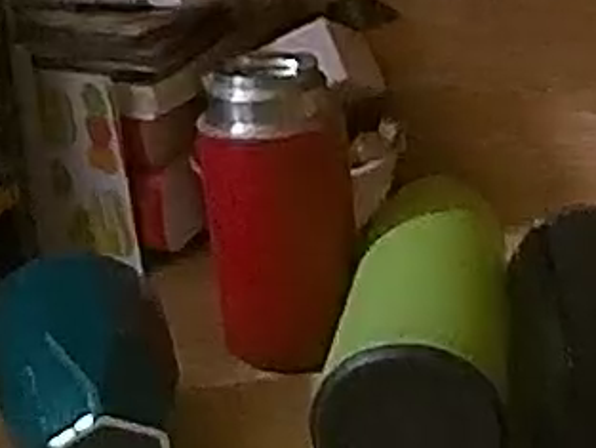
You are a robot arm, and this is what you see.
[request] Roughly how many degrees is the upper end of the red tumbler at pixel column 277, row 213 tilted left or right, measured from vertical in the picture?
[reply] 4 degrees left
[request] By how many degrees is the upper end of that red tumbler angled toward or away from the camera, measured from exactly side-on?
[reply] 20 degrees toward
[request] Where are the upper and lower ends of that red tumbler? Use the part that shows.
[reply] column 267, row 54 and column 289, row 372
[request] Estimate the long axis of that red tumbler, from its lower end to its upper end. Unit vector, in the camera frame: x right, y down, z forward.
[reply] [-0.06, -0.94, -0.34]
